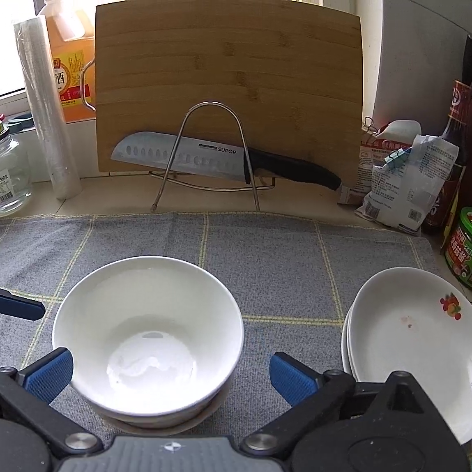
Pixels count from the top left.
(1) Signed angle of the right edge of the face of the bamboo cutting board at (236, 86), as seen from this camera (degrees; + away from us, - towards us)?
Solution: 2
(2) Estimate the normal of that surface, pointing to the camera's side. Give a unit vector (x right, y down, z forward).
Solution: (0.02, 0.34, -0.94)
